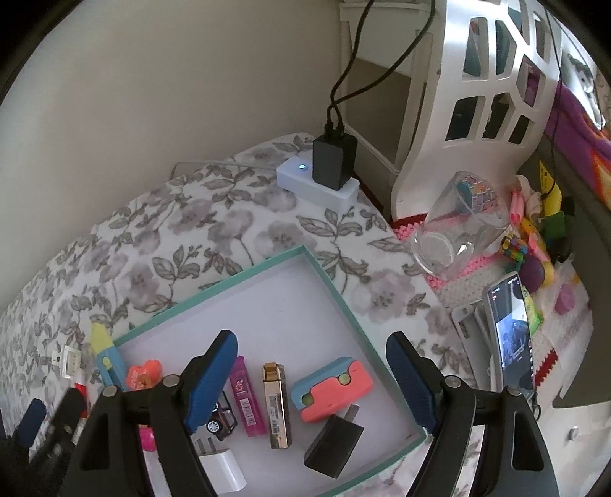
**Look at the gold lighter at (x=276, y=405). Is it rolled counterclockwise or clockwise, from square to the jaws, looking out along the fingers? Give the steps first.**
Ends: upper (x=272, y=362); lower (x=281, y=448)
Axis, lower to upper (right, down, forward): x=-0.11, y=-0.82, z=0.56
Fingers: x=0.02, y=-0.17, z=0.99
Result: Counterclockwise

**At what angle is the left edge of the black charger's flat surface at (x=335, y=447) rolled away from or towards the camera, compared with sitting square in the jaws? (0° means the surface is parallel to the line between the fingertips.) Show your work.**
Normal (right, down, forward): x=-0.04, y=-0.61, z=-0.79
Line between the fingertips: x=1.00, y=0.00, z=-0.02
Result: 2 degrees away

